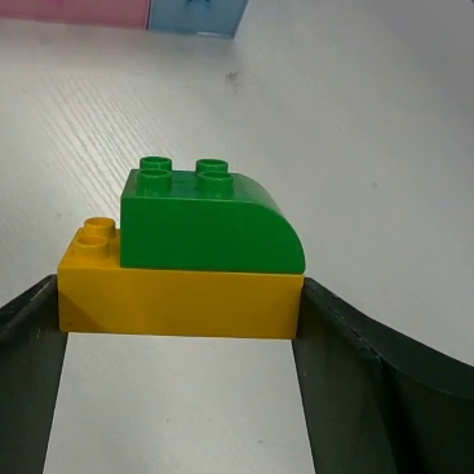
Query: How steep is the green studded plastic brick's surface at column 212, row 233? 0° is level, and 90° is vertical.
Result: 37 degrees.
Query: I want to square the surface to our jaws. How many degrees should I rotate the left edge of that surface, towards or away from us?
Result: 0 degrees.
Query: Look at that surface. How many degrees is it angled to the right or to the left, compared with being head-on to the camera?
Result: Right by 3 degrees.
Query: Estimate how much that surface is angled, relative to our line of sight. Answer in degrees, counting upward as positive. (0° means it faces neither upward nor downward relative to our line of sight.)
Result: -20
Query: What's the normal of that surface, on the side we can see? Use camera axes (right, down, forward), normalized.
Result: x=0.09, y=0.35, z=-0.93
